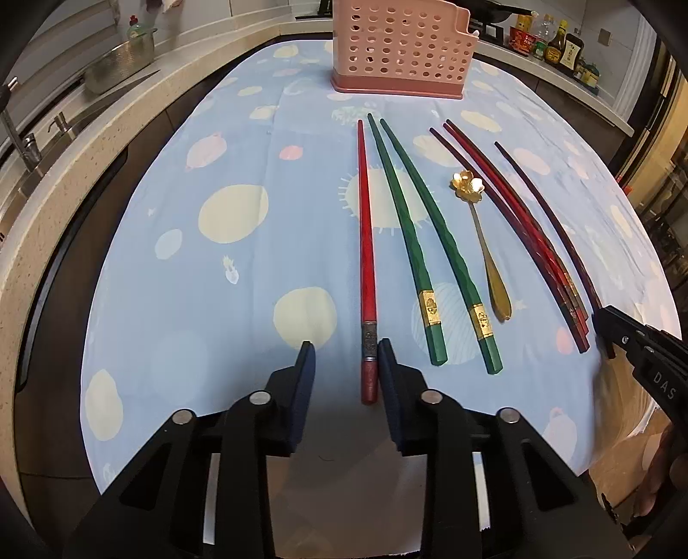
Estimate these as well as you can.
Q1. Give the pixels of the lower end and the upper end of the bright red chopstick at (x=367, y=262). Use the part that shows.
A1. (x=370, y=405) and (x=359, y=120)

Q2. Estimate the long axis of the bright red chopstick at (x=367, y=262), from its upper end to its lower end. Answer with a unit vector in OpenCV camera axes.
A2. x=-0.01, y=0.88, z=-0.47

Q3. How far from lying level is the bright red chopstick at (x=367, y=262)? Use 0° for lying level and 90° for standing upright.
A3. 0°.

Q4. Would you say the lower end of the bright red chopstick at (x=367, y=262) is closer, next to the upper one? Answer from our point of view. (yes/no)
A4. Yes.

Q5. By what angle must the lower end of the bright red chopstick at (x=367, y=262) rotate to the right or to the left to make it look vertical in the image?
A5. Turn it 2° to the left.

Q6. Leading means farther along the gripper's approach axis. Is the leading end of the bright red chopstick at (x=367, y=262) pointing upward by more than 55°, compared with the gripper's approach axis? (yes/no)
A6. No.

